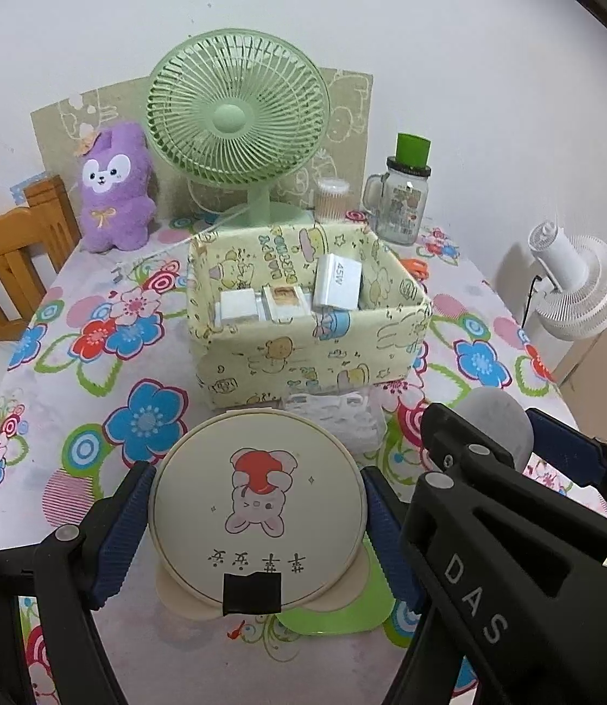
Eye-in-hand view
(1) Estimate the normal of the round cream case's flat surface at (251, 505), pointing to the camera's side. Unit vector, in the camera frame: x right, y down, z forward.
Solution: x=0.08, y=-0.65, z=-0.76
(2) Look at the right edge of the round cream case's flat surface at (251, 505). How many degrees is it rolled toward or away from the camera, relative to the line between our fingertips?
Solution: toward by 3 degrees
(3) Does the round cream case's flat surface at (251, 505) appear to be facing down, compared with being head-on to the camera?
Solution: nope
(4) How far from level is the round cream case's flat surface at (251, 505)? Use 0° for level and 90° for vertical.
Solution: 2 degrees
